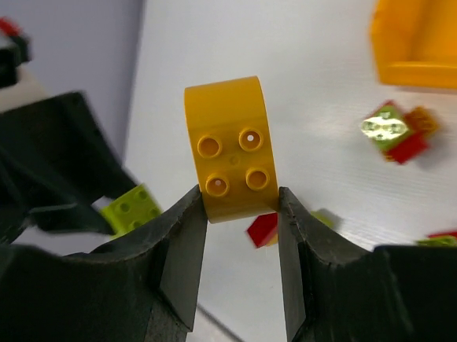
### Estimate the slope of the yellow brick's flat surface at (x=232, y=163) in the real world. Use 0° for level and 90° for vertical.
49°

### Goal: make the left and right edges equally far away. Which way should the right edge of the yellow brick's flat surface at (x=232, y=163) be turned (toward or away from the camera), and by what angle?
0°

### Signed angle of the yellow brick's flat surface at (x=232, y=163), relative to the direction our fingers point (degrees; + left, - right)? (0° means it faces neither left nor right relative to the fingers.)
-6

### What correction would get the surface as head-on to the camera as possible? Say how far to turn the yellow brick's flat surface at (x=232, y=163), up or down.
turn it 15° up

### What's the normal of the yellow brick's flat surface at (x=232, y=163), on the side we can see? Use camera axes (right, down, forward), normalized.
(0.00, 0.28, -0.96)

